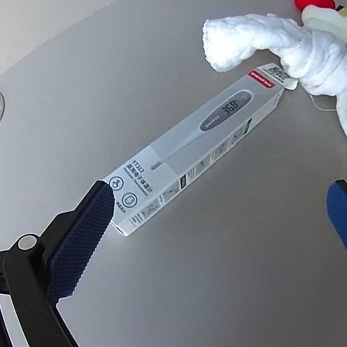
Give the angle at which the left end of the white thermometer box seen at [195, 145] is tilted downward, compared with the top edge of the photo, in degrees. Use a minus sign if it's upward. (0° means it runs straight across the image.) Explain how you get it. Ends: left [106, 218]; right [283, 70]
Result: 40
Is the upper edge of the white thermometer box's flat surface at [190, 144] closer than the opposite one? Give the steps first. Normal (right, down, forward): [-0.07, -0.41, -0.91]
Result: Nope
